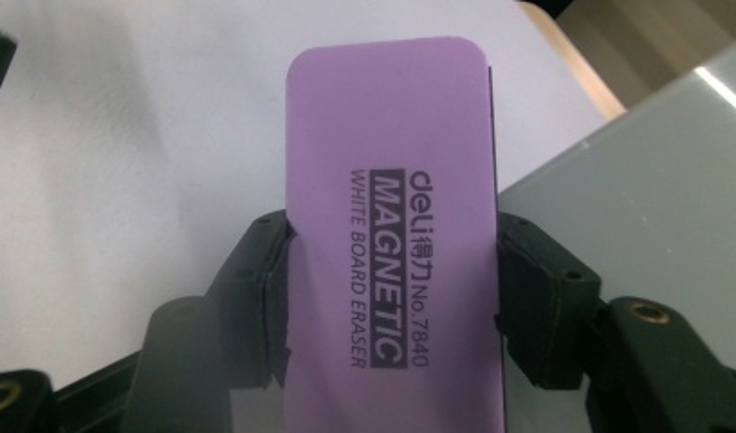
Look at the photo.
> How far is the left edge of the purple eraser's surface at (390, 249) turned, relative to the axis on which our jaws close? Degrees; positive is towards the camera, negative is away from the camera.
-7
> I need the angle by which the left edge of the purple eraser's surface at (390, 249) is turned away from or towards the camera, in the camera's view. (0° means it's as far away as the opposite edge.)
Away by 2 degrees.
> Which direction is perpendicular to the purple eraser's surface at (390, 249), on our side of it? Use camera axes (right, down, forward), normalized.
(-0.08, -0.10, -0.99)
